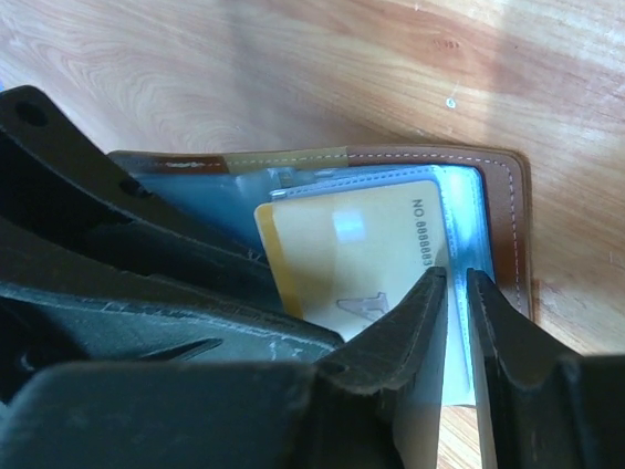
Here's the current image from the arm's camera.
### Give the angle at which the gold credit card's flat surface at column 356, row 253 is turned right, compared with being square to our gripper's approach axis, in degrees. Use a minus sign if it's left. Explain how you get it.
Normal (right, down, forward): (-0.24, 0.42, -0.87)
Fingers: (0.20, -0.79, 0.59)
Result: 3

